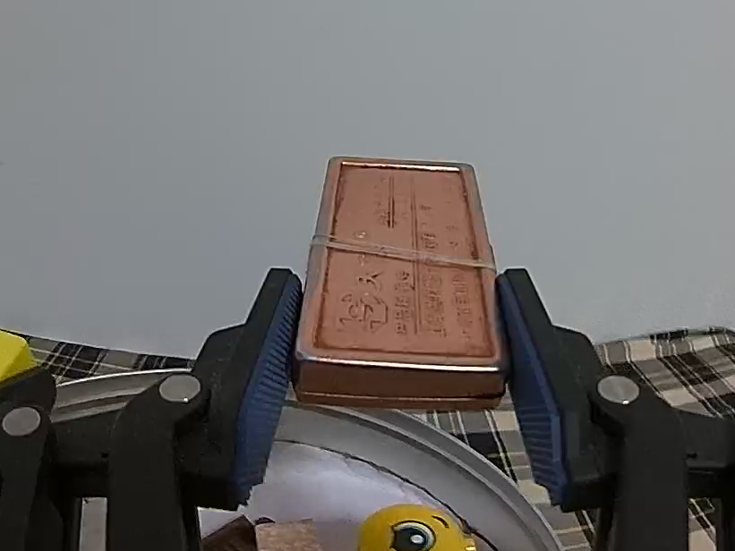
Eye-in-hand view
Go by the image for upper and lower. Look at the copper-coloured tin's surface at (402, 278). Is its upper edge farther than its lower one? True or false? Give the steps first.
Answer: Normal (right, down, forward): [0.01, -0.69, -0.72]
Result: True.
